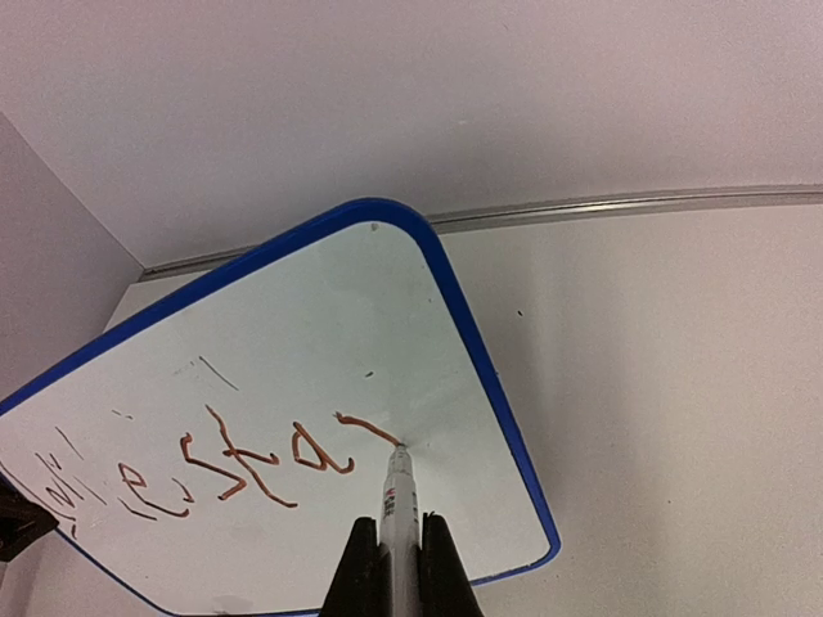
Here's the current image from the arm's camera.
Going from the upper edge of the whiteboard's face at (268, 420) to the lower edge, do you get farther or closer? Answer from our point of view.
farther

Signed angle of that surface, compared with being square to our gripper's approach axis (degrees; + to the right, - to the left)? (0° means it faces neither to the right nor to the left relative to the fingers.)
0

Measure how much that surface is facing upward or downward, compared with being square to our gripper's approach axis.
1° downward

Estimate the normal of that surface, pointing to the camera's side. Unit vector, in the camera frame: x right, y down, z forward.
x=0.02, y=0.46, z=-0.89

